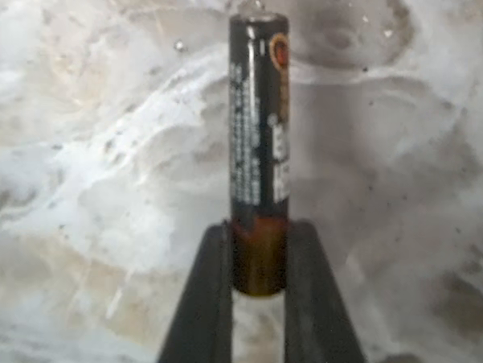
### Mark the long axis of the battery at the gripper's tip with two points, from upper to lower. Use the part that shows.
260,13 and 255,295

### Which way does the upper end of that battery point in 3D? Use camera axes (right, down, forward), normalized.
(0.01, -0.95, -0.30)

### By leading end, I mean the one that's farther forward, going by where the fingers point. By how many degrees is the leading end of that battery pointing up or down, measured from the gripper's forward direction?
58° up.

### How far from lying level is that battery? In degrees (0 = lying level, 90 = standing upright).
5°.

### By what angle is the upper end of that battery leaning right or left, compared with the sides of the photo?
1° right.

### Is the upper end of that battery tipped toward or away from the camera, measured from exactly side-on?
Toward.

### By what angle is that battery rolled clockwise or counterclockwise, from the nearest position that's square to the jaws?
1° clockwise.

